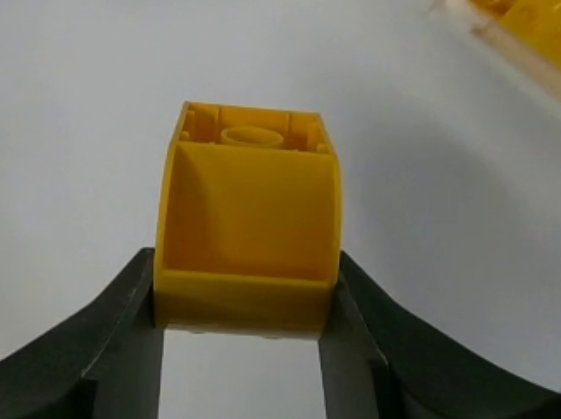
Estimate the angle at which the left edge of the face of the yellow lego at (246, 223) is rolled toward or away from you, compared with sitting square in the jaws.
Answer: 0 degrees
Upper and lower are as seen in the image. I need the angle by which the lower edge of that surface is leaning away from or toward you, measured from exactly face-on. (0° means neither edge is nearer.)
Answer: toward by 3 degrees
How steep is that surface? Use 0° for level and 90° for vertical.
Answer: 34 degrees
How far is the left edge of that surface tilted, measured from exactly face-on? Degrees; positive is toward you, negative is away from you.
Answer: 0
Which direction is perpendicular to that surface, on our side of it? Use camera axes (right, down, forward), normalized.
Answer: (0.05, -0.08, -1.00)
